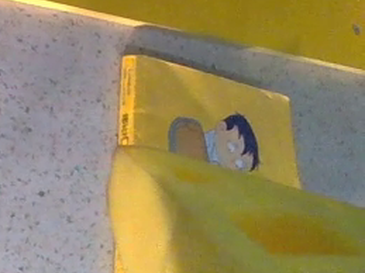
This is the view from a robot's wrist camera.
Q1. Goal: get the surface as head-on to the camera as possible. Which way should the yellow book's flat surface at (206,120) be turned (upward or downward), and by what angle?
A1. Turn it 5° down.

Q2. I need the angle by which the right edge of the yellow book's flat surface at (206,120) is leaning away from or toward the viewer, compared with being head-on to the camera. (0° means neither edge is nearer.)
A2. 49° away.

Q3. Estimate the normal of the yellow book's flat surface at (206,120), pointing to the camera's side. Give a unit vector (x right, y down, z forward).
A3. [0.73, -0.03, -0.68]

